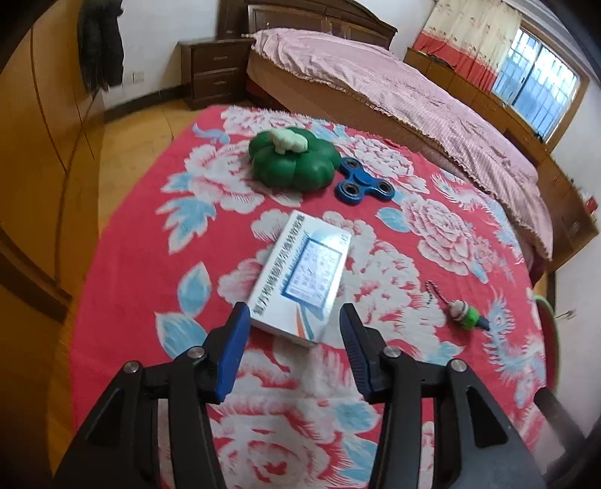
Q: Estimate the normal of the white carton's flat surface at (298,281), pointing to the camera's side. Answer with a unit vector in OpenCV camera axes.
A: x=0.19, y=-0.54, z=-0.82
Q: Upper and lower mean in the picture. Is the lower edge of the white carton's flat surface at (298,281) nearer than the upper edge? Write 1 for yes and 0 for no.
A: 1
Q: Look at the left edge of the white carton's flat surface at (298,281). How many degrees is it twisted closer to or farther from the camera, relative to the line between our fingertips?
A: closer to the camera by 9 degrees
